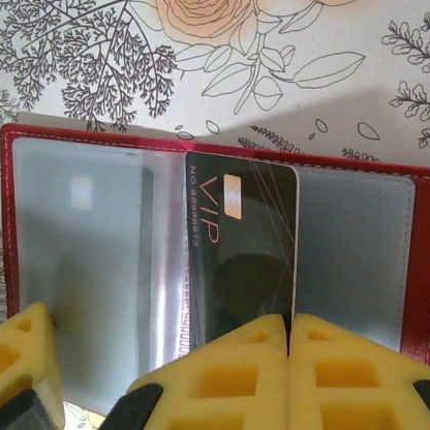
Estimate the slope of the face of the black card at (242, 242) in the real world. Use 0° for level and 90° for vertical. 20 degrees
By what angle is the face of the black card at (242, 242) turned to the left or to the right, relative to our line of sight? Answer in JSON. {"direction": "left", "degrees": 45}
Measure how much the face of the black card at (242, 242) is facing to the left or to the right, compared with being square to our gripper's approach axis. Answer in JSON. {"direction": "left", "degrees": 40}
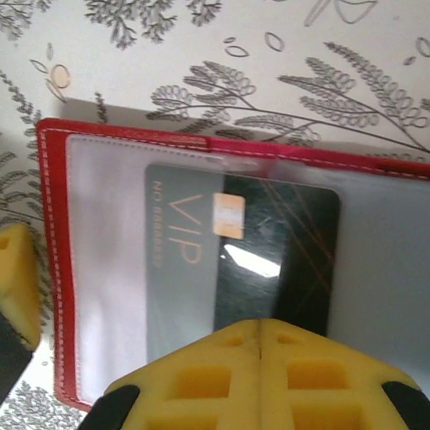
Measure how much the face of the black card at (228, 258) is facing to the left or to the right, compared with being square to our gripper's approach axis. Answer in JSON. {"direction": "left", "degrees": 23}
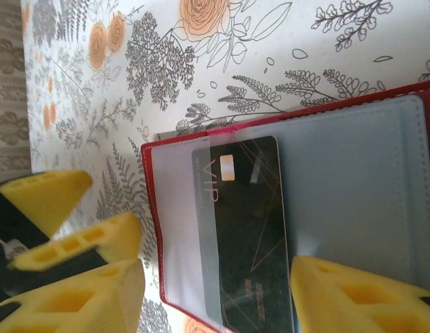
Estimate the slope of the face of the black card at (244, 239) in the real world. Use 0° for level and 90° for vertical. 2 degrees
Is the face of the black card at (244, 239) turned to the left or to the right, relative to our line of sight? left
